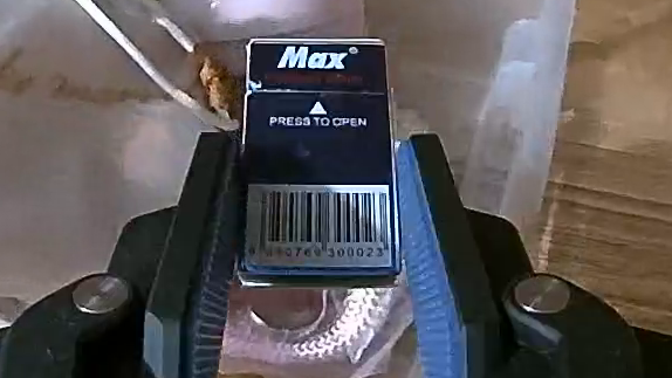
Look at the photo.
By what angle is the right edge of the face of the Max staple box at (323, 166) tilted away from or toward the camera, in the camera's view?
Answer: 0°
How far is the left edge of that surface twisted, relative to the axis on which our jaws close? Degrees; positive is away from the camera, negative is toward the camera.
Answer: 1
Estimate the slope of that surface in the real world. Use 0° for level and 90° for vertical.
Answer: 7°
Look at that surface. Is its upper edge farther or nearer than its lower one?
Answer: farther
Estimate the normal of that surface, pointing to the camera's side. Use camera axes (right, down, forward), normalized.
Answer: (0.01, -0.42, -0.91)
